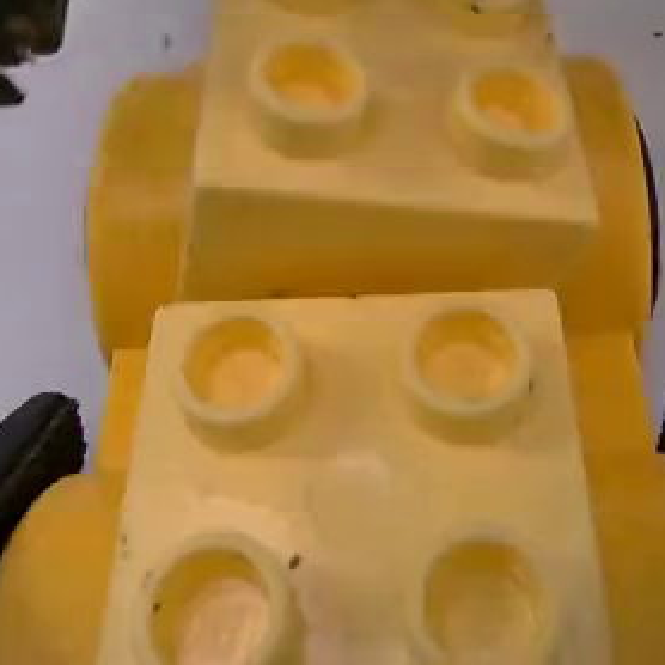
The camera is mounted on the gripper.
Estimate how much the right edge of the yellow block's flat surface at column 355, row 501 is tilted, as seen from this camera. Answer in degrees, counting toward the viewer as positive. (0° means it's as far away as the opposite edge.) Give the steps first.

Normal (right, down, forward): [-0.10, -0.45, -0.89]
Result: 5

